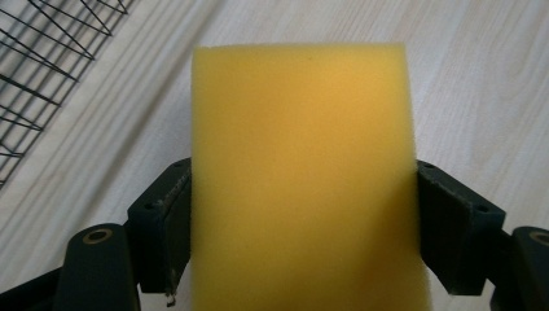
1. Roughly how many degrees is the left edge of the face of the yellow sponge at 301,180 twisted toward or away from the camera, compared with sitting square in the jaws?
1 degree toward
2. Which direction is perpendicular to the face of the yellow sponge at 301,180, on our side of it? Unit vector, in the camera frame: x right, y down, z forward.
x=0.02, y=-0.05, z=-1.00
